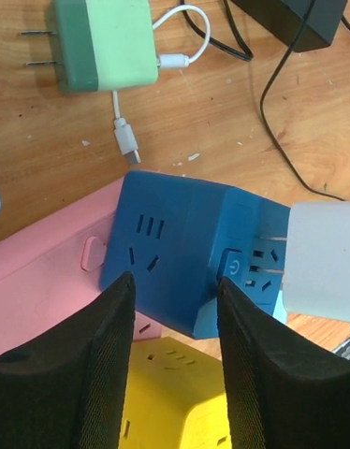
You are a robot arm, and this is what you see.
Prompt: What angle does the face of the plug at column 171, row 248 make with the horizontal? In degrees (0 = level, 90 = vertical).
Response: 76°.

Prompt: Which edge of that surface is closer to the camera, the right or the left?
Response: The right edge.

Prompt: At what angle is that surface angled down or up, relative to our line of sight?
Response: 6° up.

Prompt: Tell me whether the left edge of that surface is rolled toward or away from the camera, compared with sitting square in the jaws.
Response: Away from the camera.

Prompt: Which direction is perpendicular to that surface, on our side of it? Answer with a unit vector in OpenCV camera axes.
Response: (-0.65, -0.12, -0.75)

